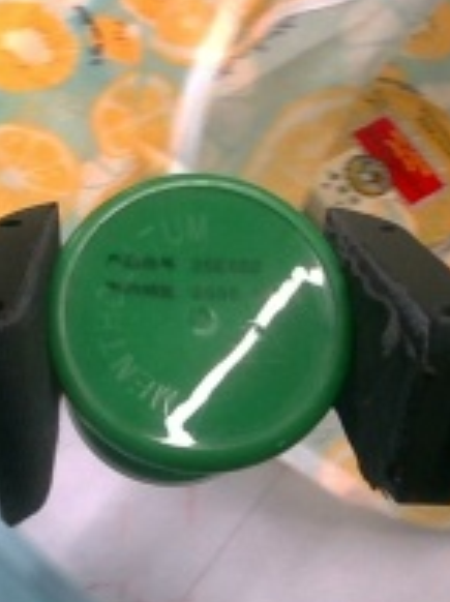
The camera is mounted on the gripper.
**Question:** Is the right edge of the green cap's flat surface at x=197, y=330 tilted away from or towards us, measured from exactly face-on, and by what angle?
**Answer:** Away by 7°.

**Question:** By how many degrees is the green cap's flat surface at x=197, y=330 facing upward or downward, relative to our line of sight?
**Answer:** Up by 15°.

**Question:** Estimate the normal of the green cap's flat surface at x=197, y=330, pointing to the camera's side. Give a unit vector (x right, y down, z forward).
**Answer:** (0.16, -0.30, -0.94)

